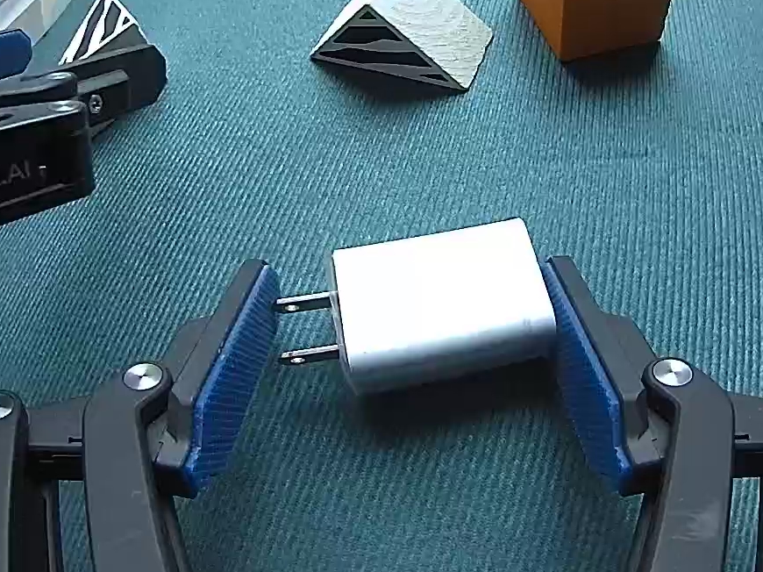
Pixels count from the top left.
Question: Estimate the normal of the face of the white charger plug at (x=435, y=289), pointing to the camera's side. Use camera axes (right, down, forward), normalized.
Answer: (-0.07, -0.40, -0.91)

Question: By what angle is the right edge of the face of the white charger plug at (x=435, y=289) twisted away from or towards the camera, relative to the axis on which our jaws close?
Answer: towards the camera by 2 degrees

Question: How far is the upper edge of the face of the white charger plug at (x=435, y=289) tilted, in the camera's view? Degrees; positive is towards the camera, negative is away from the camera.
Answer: -23

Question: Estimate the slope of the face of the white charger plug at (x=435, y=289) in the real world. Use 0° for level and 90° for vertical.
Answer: 5 degrees

